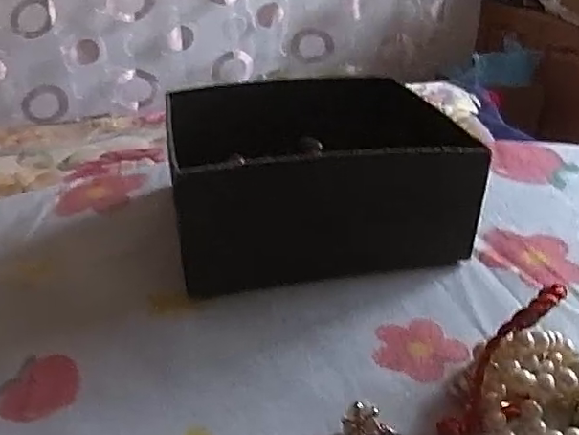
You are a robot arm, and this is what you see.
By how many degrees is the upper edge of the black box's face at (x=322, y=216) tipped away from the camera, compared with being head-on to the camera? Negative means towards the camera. -28
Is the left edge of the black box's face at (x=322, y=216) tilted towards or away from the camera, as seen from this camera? towards the camera
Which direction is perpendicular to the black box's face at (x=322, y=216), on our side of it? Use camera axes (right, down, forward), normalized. x=0.22, y=0.45, z=-0.87
